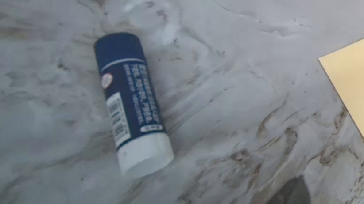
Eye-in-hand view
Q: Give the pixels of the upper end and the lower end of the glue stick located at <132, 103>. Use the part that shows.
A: <115, 33> and <149, 173>
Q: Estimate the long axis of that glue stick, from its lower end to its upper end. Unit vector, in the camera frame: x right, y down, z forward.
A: [-0.27, -0.83, 0.49]
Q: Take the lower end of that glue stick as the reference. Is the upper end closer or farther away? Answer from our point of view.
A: Farther away.
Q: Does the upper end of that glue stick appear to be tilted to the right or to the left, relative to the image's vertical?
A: To the left.
